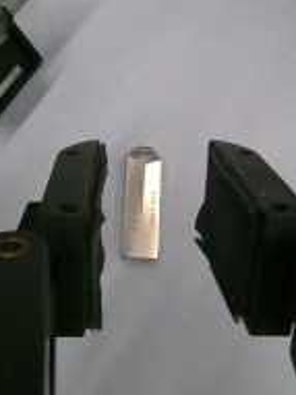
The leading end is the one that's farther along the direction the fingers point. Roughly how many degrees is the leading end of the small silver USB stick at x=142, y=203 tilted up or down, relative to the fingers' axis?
64 deg up
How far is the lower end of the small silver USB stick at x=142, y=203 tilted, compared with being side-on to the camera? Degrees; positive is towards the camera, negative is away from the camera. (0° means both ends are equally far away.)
5
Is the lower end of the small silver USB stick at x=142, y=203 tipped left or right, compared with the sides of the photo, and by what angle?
2 deg left
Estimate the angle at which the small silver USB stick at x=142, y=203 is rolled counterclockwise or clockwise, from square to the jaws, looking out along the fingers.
2 deg clockwise
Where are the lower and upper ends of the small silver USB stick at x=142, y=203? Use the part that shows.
x=140, y=259 and x=144, y=147
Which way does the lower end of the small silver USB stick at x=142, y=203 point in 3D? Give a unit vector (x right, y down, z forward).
[-0.03, 0.99, -0.11]
